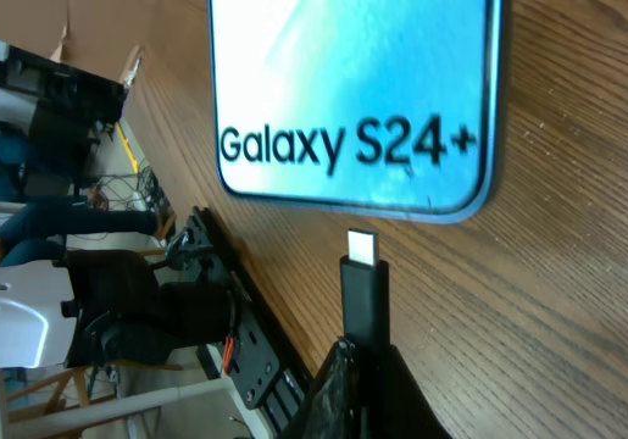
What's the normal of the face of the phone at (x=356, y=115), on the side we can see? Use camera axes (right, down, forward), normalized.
[-0.67, 0.10, -0.74]
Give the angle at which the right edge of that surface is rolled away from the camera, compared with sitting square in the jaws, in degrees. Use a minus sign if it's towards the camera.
-33
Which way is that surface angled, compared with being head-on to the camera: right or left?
Left.
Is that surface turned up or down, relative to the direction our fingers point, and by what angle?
18° up.
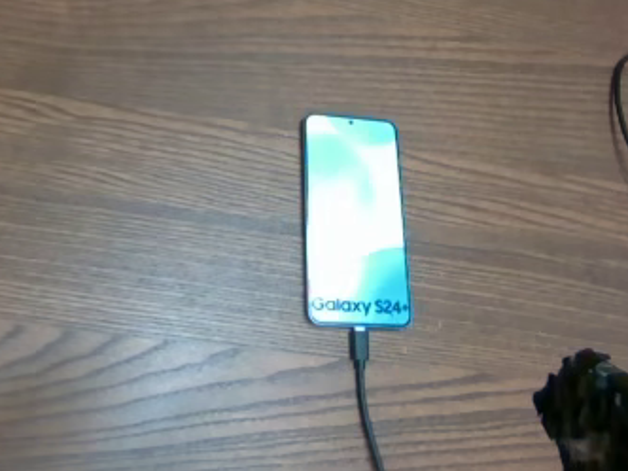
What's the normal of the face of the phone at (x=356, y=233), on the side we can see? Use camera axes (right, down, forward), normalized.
[0.29, -0.25, -0.92]
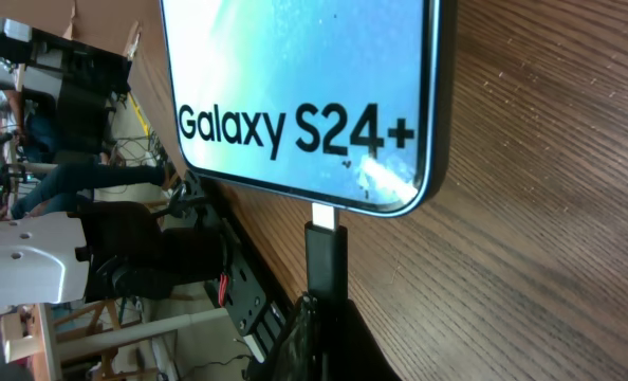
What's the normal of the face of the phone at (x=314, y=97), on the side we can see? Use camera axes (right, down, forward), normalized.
[-0.65, 0.18, -0.74]
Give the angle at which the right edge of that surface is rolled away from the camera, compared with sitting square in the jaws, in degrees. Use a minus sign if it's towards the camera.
-37
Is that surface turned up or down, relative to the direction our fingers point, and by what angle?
11° up.
